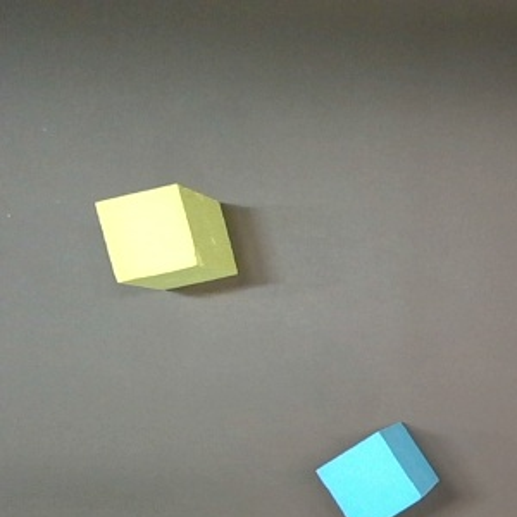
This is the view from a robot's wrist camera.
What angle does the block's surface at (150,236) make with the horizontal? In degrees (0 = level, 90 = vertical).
1°
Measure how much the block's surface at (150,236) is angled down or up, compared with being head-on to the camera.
up by 10°
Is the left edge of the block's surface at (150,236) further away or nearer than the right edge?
further away
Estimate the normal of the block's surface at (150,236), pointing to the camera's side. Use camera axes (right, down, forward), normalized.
[-0.42, -0.14, -0.90]
